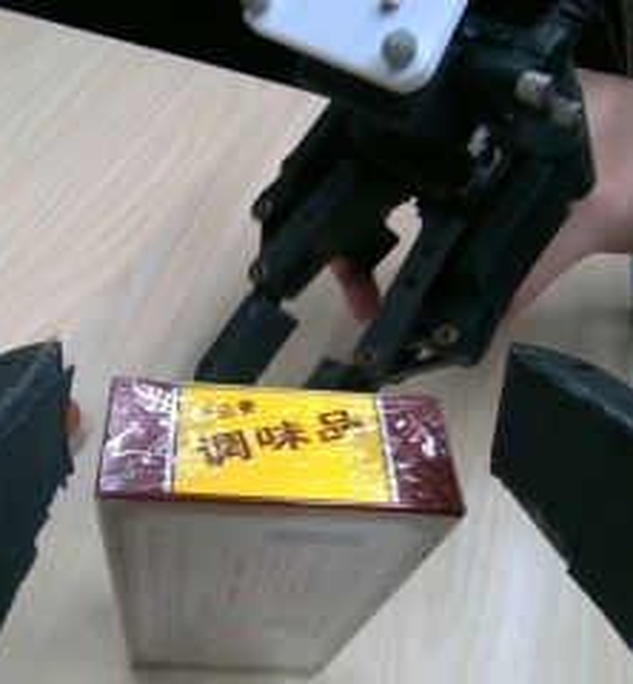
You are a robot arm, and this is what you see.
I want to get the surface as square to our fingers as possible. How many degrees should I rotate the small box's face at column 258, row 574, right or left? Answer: turn it right by 2°
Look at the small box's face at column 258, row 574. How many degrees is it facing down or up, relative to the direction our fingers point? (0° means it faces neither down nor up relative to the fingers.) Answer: down by 31°
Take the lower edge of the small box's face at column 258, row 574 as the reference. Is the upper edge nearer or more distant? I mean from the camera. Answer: nearer
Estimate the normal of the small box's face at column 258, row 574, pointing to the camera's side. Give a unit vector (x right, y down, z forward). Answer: x=0.07, y=0.75, z=-0.66
